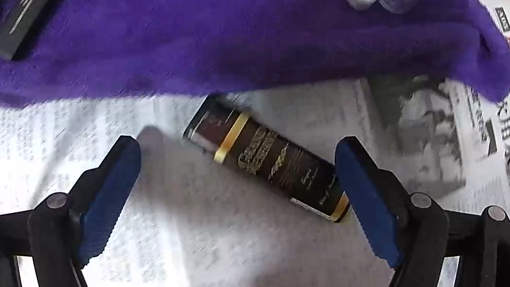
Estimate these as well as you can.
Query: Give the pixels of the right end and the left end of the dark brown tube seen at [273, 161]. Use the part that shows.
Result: [351, 206] and [196, 112]
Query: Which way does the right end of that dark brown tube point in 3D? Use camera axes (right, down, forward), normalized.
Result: x=0.84, y=0.53, z=0.12
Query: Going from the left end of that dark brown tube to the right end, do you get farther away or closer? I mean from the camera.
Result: Farther away.
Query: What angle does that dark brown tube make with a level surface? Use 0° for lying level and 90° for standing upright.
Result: 3 degrees.
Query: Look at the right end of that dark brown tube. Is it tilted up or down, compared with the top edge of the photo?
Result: Down.
